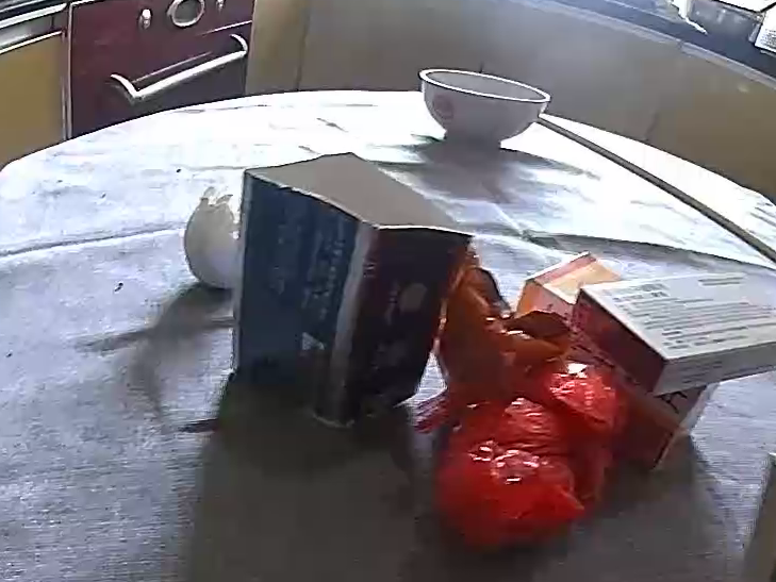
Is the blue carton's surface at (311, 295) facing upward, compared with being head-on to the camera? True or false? False
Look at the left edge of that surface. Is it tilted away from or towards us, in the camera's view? Away
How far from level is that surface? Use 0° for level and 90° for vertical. 88 deg
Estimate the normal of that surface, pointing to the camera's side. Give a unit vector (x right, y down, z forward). x=-0.57, y=0.38, z=-0.73
